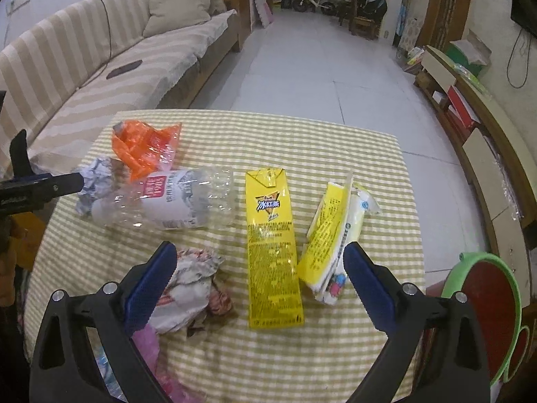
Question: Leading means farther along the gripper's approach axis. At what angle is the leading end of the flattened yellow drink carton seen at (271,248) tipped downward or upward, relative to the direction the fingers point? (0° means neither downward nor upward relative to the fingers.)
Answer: 40 degrees upward

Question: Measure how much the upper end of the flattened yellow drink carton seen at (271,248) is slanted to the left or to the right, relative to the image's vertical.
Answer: 4 degrees to the left

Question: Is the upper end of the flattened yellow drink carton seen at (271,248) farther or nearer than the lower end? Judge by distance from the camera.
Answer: Farther

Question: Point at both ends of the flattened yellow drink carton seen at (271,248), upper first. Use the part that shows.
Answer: (265,168) and (276,328)

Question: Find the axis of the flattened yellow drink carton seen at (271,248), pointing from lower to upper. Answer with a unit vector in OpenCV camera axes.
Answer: (-0.07, -0.86, 0.51)

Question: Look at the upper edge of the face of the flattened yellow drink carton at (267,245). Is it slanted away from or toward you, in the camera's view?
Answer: Away from me

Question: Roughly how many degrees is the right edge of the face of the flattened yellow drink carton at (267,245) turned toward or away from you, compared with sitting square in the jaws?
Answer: 3 degrees toward me

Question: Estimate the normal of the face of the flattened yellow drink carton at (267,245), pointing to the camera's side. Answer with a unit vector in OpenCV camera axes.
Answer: (-0.02, -0.51, -0.86)

